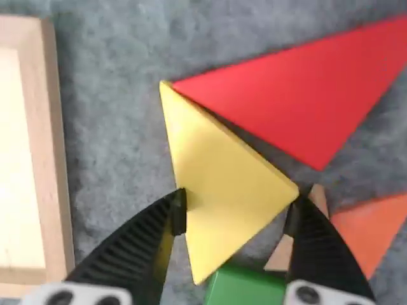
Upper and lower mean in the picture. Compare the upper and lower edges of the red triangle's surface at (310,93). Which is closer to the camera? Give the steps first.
Normal (right, down, forward): (-0.07, 0.32, -0.94)
Result: The upper edge
